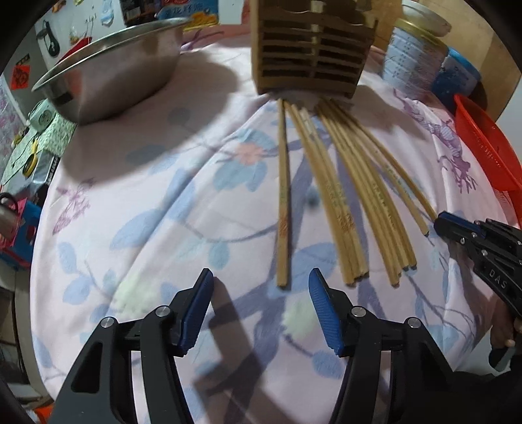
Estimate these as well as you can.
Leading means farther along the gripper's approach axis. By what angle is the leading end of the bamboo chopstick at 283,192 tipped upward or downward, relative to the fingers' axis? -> Up by 49°
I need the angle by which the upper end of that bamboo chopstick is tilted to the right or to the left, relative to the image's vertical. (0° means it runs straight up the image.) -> 0°
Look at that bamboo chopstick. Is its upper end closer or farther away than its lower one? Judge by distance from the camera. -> Farther away
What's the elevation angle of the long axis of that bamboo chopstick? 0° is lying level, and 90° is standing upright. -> 1°
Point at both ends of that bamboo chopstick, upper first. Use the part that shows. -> 281,98 and 282,286
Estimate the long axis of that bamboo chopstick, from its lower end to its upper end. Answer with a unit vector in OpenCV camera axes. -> [0.05, -0.88, 0.47]
